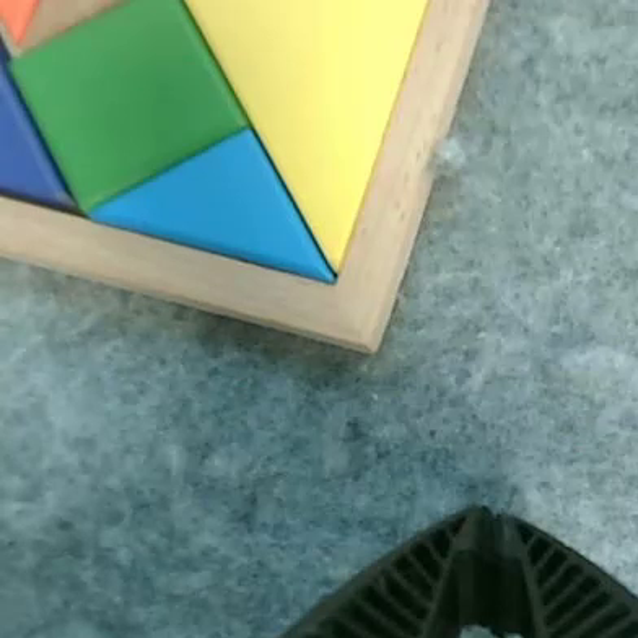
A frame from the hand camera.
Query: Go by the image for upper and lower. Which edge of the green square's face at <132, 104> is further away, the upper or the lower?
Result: The upper edge
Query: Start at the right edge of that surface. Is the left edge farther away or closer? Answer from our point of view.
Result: Farther away
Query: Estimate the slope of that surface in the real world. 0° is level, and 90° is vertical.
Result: 1°
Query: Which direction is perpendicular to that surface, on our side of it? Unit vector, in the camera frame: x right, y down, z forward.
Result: x=-0.25, y=-0.24, z=-0.94
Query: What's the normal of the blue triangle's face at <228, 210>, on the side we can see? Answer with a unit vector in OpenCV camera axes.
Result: x=-0.26, y=-0.24, z=-0.94
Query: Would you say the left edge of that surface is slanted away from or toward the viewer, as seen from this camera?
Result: Away from the viewer
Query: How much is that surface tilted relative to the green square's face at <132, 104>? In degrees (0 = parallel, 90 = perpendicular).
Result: 0°
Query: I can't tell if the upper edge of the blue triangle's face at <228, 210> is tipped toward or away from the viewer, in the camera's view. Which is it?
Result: Away from the viewer
